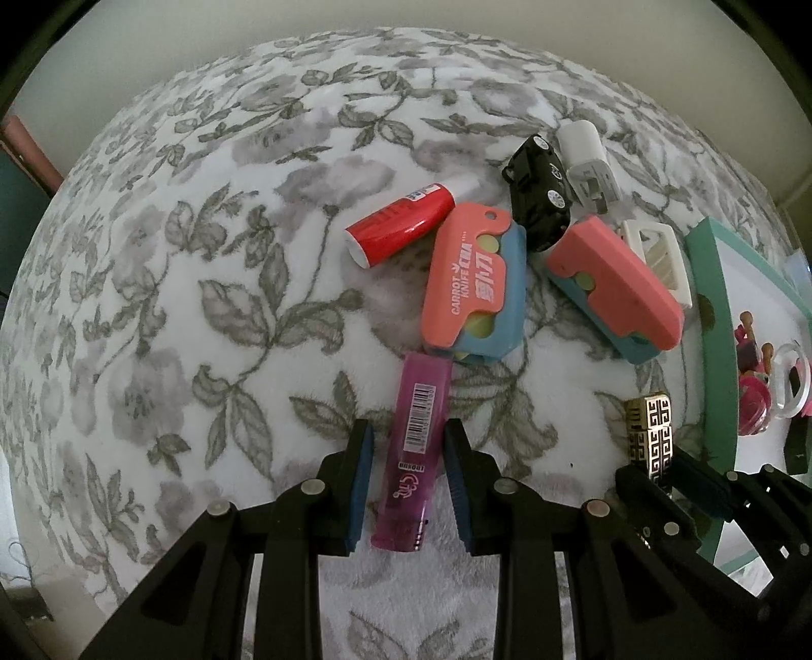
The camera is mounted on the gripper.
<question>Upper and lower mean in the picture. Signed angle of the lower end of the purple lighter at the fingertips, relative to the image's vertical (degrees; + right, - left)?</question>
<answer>-11</answer>
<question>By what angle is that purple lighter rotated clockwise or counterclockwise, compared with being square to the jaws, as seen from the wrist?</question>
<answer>Clockwise by 12 deg.</answer>
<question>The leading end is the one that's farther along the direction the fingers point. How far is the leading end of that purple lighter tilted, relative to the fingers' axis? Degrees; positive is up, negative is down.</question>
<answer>64</answer>
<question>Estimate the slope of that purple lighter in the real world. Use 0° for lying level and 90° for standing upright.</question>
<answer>3 deg.</answer>
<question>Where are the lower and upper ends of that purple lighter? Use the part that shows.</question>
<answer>(393, 551) and (431, 355)</answer>
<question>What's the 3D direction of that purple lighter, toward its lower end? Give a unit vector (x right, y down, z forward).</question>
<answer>x=-0.19, y=0.95, z=-0.24</answer>
